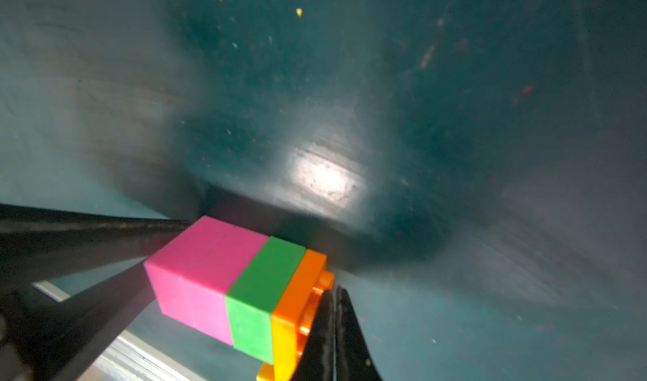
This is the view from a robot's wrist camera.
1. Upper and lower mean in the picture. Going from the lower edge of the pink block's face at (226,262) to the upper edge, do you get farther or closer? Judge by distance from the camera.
farther
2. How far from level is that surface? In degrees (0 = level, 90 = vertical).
86 deg
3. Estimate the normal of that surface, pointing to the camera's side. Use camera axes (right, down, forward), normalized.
[0.11, -0.82, -0.56]
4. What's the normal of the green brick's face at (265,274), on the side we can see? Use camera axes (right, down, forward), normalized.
[0.08, -0.81, -0.58]
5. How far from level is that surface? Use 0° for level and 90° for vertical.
84 deg
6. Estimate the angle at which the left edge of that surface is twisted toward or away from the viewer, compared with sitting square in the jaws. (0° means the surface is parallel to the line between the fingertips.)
toward by 5 deg
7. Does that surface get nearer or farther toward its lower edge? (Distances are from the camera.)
nearer
